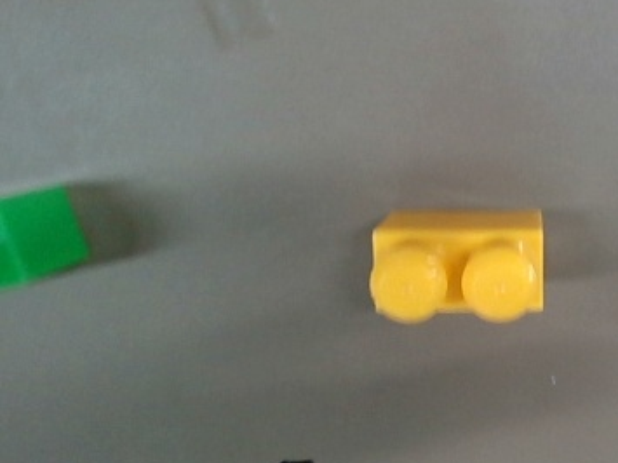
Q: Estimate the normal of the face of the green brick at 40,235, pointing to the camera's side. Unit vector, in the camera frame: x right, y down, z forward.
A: [0.92, -0.23, -0.31]
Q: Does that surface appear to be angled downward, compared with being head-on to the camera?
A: No
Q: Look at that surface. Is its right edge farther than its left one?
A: Yes
